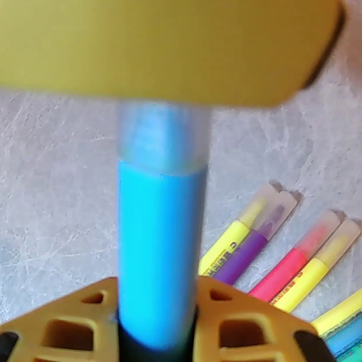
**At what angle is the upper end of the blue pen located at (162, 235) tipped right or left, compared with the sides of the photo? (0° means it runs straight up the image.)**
3 degrees right

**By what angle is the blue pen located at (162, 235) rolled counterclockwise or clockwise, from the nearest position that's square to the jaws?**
2 degrees clockwise

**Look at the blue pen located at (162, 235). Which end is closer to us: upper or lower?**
the upper end

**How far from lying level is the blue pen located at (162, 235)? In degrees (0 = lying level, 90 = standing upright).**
45 degrees

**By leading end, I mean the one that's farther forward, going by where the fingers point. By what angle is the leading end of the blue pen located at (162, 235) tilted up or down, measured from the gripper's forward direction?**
72 degrees up

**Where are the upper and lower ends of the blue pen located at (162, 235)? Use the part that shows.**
(167, 103) and (155, 361)

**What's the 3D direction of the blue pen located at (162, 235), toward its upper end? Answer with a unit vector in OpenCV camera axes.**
(0.04, -0.92, -0.38)

